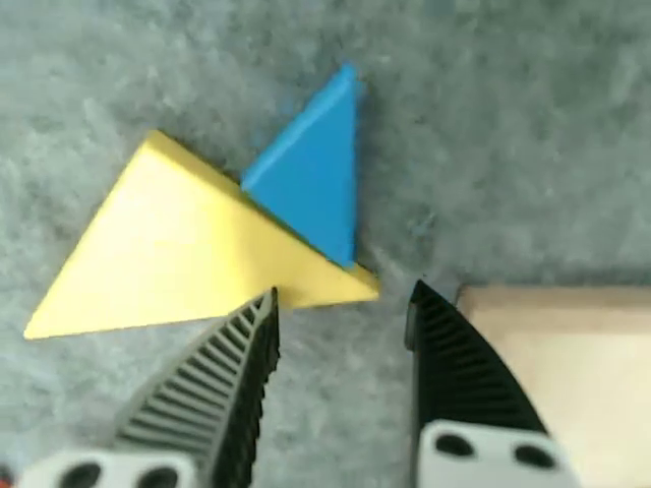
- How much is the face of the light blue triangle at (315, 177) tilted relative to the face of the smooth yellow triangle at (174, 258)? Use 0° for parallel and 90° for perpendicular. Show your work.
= Normal (right, down, forward): x=0.06, y=0.57, z=-0.82
Other normal: x=0.06, y=0.54, z=-0.84
Result: 2 degrees
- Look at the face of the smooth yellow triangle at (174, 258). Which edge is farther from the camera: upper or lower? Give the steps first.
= Normal (right, down, forward): x=0.06, y=0.54, z=-0.84
Result: Lower
